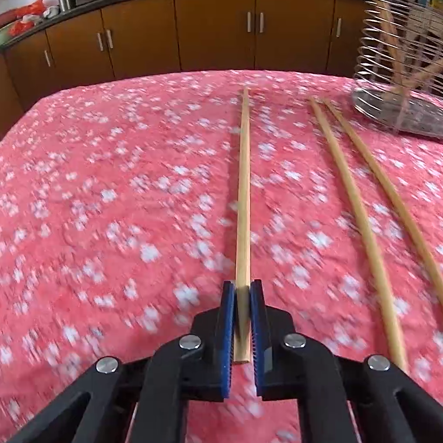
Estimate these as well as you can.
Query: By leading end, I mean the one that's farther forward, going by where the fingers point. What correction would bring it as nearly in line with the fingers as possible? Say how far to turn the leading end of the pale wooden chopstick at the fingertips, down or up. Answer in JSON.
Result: {"turn": "down", "degrees": 36}
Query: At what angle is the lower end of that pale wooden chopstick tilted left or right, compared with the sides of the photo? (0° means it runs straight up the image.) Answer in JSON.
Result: {"direction": "left", "degrees": 1}
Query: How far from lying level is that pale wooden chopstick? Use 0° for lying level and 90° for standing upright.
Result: 0 degrees
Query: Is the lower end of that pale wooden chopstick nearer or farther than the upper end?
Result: nearer
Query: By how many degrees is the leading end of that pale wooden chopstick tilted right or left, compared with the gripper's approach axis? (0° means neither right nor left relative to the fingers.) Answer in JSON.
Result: {"direction": "right", "degrees": 1}
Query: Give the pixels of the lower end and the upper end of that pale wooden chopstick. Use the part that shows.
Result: (242, 362) and (245, 87)
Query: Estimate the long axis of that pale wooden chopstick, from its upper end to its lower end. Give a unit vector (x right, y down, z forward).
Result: (-0.06, 0.78, -0.62)
